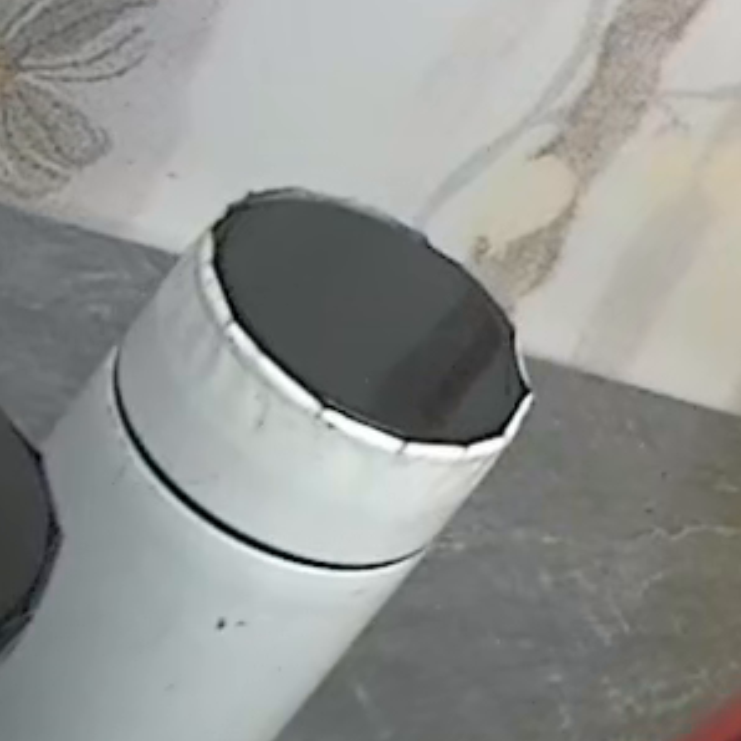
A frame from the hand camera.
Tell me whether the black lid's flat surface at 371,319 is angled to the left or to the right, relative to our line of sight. right
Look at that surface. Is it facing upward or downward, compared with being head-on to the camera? up
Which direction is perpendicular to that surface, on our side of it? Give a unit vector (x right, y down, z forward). (0.49, -0.66, -0.57)
